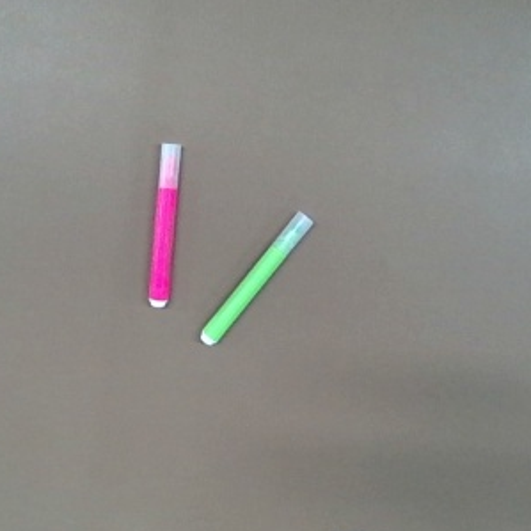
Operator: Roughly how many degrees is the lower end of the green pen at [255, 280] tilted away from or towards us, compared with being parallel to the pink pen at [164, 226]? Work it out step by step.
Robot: Ends: lower [204, 342]; upper [306, 216]
Axis, upper to lower (right, down, forward): (-0.63, 0.78, 0.03)
Other ends: lower [158, 306]; upper [171, 143]
Other axis, upper to lower: (-0.11, 0.99, 0.11)
Result: 4° towards
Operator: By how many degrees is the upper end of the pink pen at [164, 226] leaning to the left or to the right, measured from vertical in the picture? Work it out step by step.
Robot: Ends: upper [171, 143]; lower [158, 306]
Result: 5° right
